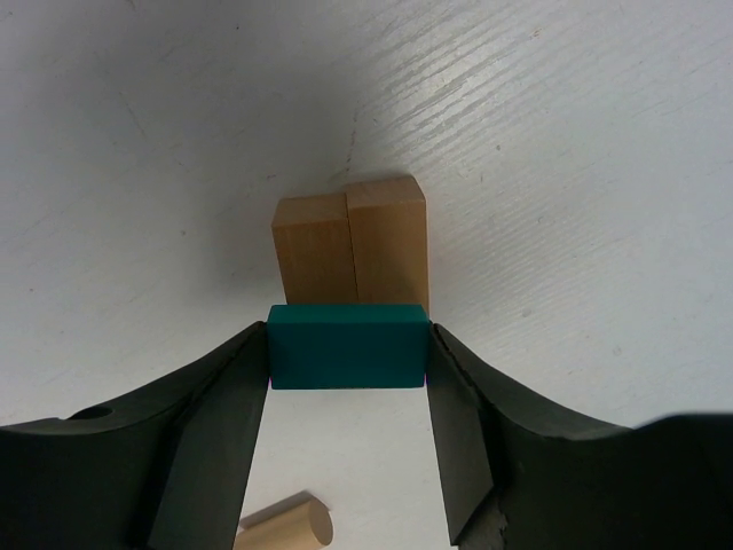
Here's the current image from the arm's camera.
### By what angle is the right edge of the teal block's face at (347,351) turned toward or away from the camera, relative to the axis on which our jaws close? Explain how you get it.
Normal (right, down, forward): (0.05, 0.36, -0.93)
Line between the fingertips: (1.00, 0.01, 0.00)
Result: Away from the camera by 3°

